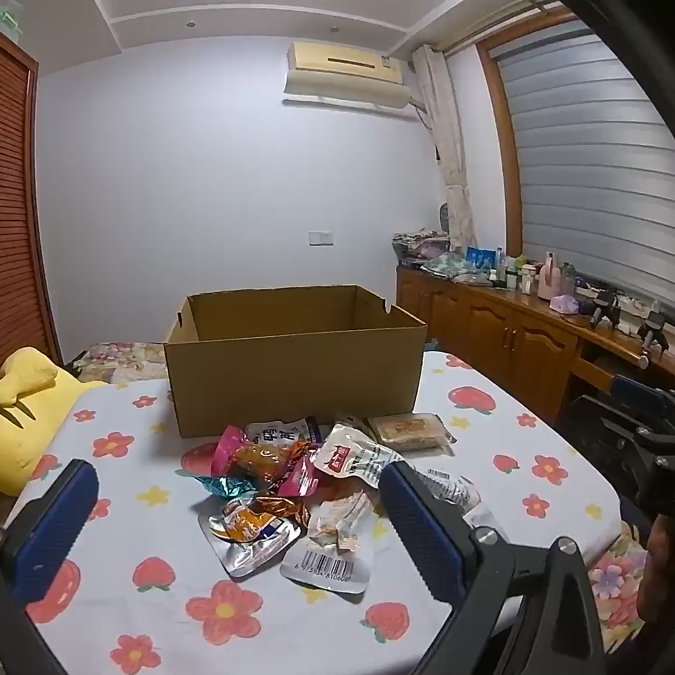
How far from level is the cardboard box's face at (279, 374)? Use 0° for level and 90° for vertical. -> 88°.
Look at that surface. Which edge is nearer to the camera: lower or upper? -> The upper edge.
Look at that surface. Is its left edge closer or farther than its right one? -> Closer.
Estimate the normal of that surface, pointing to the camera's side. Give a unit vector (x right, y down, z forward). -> (0.31, 0.38, -0.87)
